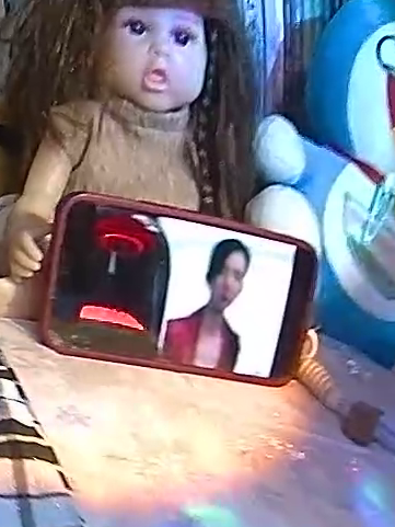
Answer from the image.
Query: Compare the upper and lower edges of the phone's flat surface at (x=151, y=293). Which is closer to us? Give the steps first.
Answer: Normal (right, down, forward): (0.44, 0.17, -0.88)
Result: The upper edge
